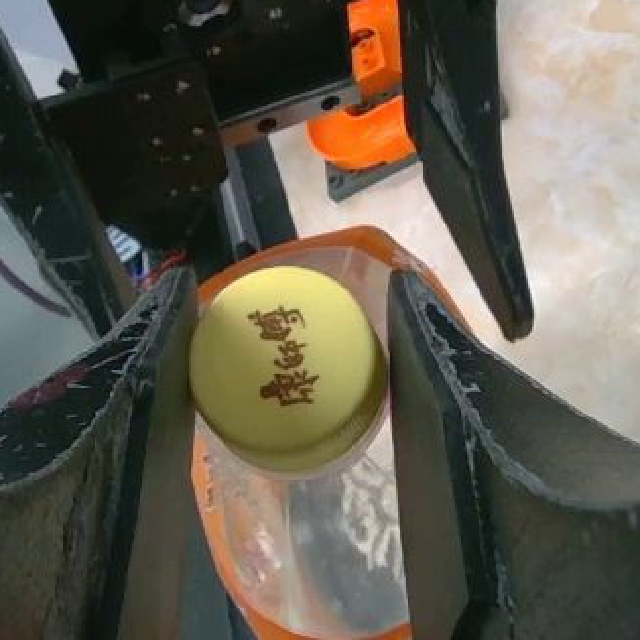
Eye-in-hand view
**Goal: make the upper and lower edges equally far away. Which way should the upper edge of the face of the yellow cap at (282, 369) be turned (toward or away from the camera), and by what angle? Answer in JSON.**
{"turn": "toward", "degrees": 10}

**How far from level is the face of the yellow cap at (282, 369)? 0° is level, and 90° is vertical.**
32°

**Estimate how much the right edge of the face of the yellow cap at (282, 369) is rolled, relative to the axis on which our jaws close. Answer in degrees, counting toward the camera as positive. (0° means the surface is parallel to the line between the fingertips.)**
6

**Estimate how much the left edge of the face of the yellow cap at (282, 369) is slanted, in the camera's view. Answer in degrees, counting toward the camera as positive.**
-7

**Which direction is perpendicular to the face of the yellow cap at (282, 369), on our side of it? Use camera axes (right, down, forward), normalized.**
x=-0.09, y=-0.23, z=-0.97

